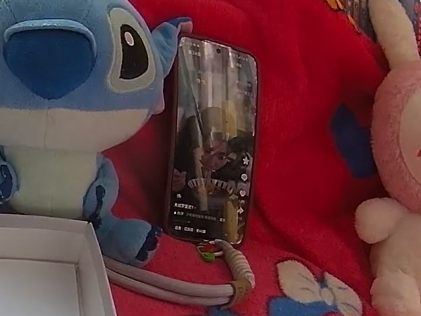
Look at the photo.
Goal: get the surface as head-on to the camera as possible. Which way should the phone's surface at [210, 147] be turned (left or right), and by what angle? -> Turn it 25 degrees left.
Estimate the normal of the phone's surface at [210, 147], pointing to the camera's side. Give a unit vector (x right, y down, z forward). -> x=0.42, y=0.04, z=-0.91
